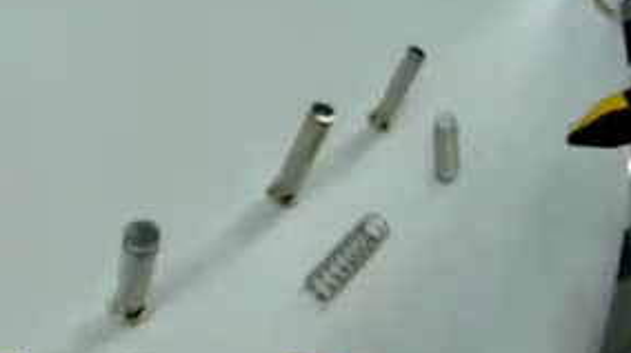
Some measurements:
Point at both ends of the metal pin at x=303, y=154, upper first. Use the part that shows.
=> x=327, y=104 and x=277, y=203
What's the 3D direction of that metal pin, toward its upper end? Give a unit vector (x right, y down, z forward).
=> [0.35, -0.62, -0.70]
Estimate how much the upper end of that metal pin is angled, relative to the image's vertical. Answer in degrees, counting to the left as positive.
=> -26
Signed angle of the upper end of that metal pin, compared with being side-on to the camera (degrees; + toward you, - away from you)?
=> 44
